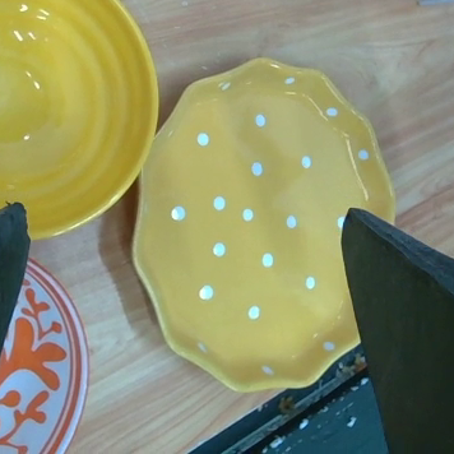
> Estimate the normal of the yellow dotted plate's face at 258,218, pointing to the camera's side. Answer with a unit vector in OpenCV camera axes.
(0.55, 0.04, -0.83)
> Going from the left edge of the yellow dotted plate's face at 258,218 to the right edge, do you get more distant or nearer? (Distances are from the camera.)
more distant
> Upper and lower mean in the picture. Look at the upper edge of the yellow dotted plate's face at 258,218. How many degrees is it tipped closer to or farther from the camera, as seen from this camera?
closer to the camera by 2°
